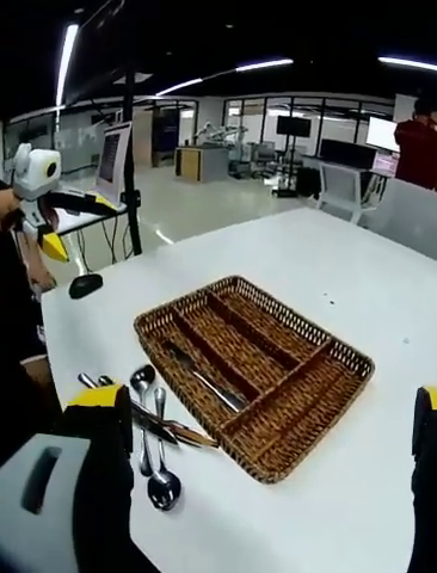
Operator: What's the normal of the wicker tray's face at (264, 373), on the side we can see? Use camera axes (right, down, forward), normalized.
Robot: x=-0.03, y=-0.81, z=-0.59
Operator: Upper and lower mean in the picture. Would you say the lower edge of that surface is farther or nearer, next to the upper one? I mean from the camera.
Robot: nearer
